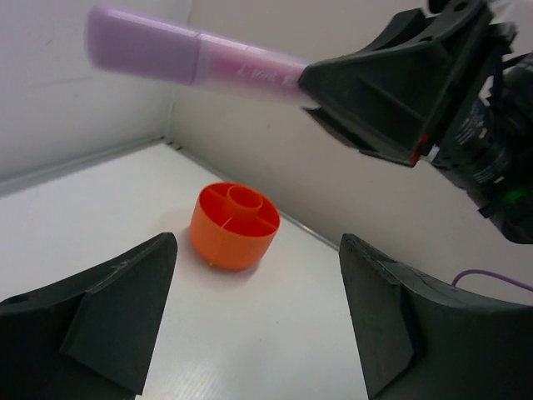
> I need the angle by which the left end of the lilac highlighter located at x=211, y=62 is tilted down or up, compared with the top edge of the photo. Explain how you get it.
Ends: left x=87, y=32; right x=318, y=87
Result: Up by 14 deg
